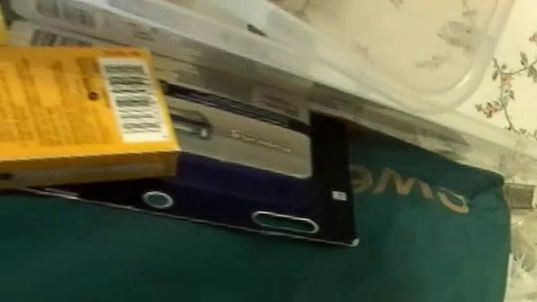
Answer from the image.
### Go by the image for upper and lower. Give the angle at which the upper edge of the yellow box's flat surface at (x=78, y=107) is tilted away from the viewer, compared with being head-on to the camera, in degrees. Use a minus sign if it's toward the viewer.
22

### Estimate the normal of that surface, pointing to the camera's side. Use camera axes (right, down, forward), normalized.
[0.18, -0.34, -0.92]

